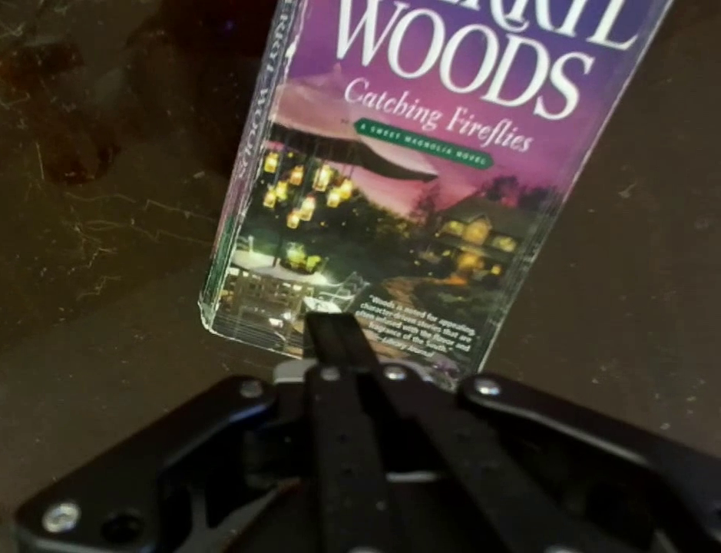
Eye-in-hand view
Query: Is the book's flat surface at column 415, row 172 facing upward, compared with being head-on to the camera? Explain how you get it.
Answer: Normal (right, down, forward): [0.07, 0.37, -0.93]
Result: no
